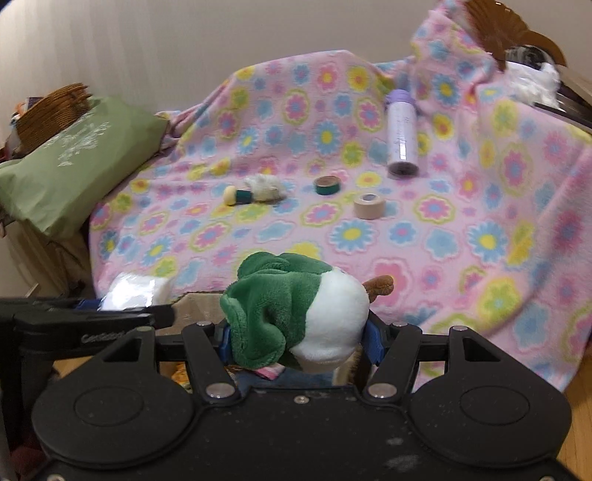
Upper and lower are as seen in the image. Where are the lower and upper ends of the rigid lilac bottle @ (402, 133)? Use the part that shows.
(403, 177) and (399, 89)
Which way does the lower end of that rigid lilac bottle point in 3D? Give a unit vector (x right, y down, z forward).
x=-0.13, y=0.97, z=-0.20
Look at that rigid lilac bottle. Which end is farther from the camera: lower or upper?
the upper end
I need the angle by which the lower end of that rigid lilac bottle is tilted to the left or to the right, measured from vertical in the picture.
2 degrees to the right
